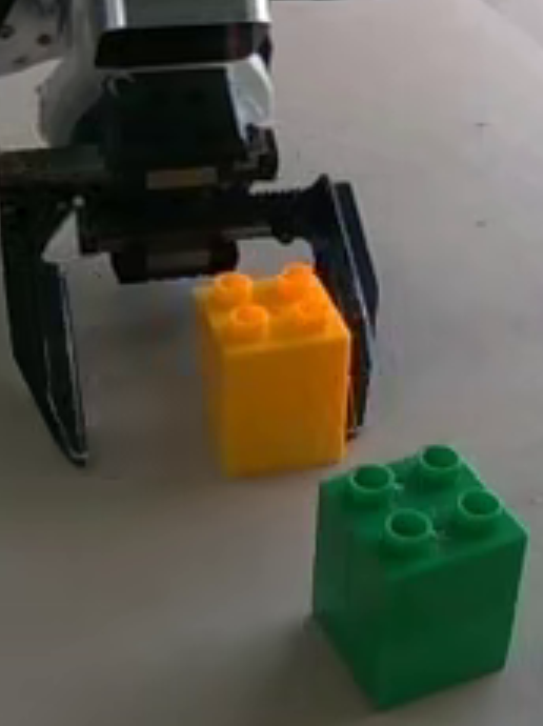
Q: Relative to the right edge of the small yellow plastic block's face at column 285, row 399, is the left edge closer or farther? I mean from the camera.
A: closer
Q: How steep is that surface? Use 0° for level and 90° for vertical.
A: 89°
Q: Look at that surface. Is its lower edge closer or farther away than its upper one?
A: farther away
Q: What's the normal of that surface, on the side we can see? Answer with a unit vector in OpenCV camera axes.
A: [0.24, 0.54, -0.80]
